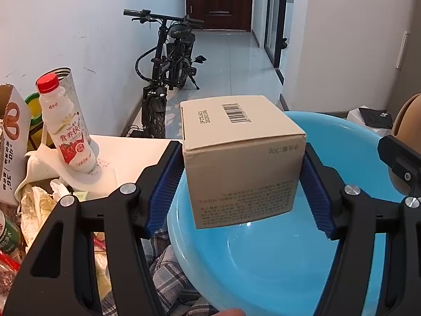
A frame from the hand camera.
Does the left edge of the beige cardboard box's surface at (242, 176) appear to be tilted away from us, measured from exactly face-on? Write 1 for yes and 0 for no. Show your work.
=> Normal (right, down, forward): [0.12, 0.54, -0.83]
Result: 0
